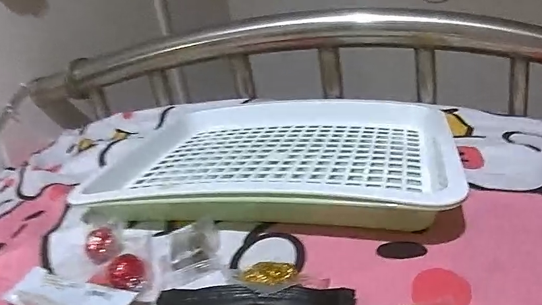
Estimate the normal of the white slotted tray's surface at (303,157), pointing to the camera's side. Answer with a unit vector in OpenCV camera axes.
[-0.14, -0.93, -0.34]
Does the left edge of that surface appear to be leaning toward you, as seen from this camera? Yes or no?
no
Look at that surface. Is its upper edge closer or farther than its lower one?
farther
